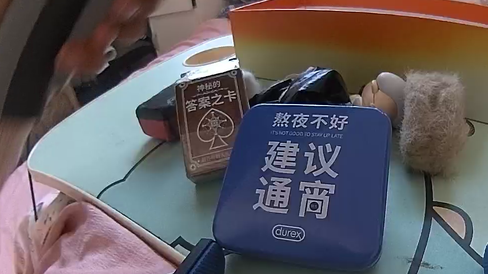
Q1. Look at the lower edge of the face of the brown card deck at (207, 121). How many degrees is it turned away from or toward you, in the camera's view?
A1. 17 degrees toward me.

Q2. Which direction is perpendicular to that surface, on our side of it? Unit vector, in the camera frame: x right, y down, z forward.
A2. (-0.06, -0.24, -0.97)

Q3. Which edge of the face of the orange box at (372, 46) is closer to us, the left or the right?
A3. The right edge.

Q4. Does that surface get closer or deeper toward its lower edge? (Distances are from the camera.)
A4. Deeper.

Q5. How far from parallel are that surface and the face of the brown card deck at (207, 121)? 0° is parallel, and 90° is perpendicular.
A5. 66 degrees.

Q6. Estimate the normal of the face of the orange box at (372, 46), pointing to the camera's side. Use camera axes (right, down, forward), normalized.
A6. (-0.60, 0.59, -0.53)

